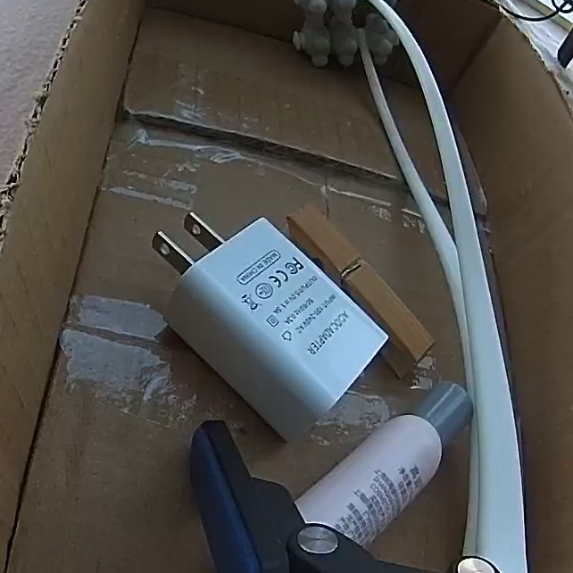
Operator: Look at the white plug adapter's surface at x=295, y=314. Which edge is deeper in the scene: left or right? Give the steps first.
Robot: Normal (right, down, forward): x=0.40, y=-0.57, z=-0.72
Result: right
